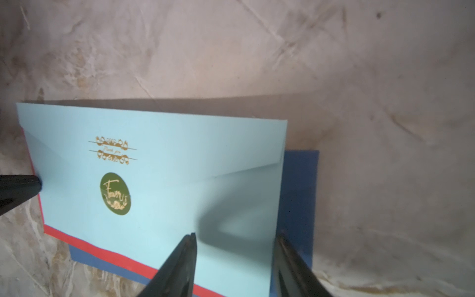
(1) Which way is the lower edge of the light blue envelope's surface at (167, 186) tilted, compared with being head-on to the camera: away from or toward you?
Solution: Away from me.
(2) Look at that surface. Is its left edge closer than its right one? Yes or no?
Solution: No.
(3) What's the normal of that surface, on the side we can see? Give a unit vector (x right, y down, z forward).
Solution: x=-0.28, y=0.21, z=-0.94
